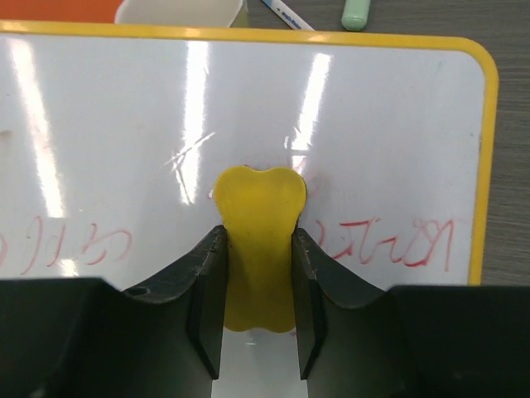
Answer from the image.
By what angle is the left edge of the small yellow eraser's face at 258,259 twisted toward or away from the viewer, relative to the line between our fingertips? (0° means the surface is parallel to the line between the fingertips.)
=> Away by 4 degrees.
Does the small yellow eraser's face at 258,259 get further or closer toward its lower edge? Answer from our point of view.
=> Further.
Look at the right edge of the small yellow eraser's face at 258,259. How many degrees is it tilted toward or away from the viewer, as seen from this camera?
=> Toward by 5 degrees.
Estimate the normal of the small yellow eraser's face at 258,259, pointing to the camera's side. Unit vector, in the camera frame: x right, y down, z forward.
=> (-0.07, 0.19, -0.98)
